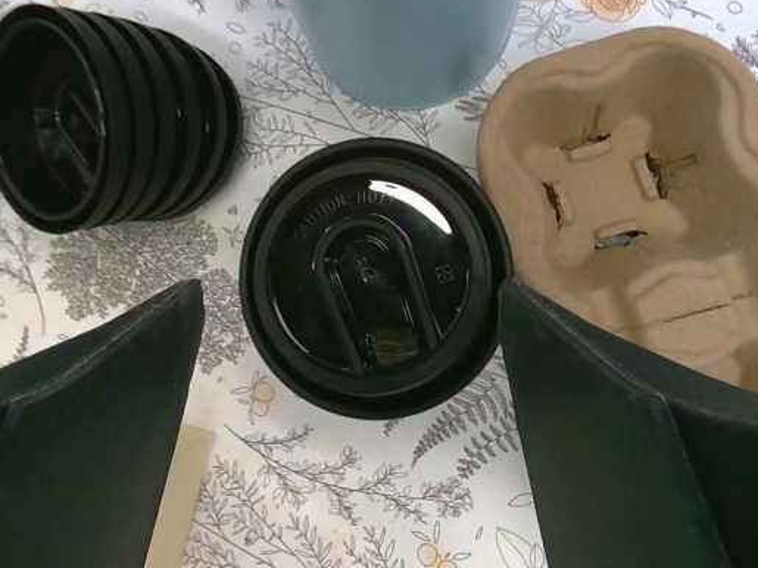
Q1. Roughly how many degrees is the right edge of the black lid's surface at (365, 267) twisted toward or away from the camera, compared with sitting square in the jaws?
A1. 7° toward the camera

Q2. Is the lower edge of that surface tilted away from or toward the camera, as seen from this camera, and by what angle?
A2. 2° toward the camera

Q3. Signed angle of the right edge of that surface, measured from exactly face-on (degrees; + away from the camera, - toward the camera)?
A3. -7

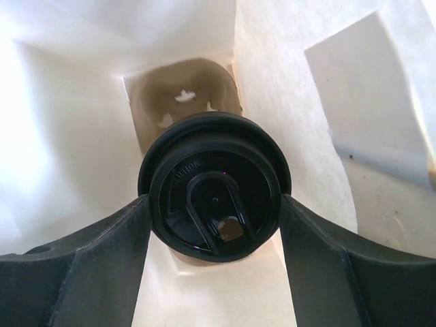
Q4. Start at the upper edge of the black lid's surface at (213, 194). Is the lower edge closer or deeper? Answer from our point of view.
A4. Deeper

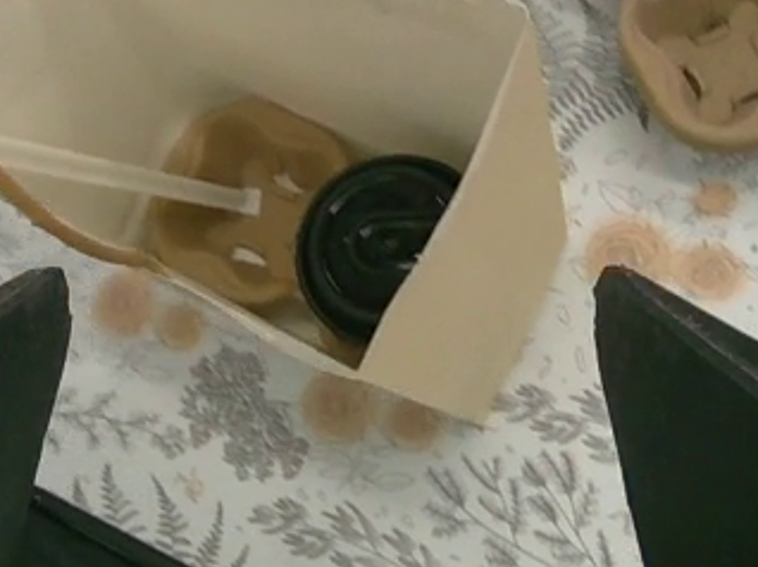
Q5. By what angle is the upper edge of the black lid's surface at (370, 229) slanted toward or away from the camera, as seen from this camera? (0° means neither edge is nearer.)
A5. 21° away from the camera

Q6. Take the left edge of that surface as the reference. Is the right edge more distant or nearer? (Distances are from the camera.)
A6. Nearer

